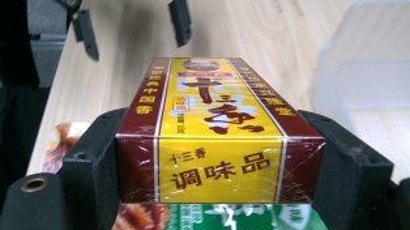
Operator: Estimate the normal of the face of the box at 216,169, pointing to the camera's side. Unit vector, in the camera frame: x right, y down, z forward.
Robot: (0.09, 0.33, -0.94)
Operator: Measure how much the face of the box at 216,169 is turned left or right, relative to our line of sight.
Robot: 8 deg right
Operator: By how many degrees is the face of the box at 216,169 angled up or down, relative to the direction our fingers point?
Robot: 0 deg
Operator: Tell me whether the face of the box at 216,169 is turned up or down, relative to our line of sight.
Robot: down
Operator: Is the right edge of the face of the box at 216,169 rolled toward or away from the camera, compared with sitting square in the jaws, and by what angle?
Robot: 1 deg away from the camera
